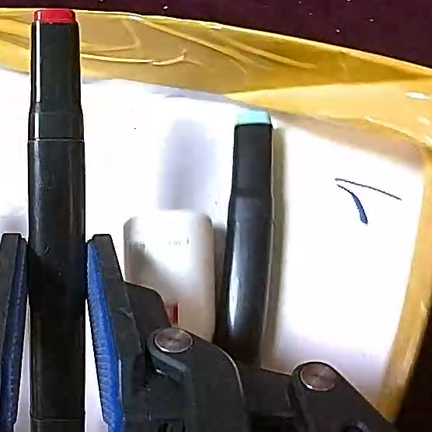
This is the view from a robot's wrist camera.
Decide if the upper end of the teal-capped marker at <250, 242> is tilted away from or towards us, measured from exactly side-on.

Away.

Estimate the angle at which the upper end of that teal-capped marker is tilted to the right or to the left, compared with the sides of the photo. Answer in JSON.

{"direction": "right", "degrees": 3}

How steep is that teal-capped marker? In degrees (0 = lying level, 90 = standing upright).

1 degree.

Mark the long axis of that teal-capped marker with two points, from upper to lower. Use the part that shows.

<252, 123> and <239, 361>

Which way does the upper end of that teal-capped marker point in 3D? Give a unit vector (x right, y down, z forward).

x=0.05, y=-0.98, z=0.20

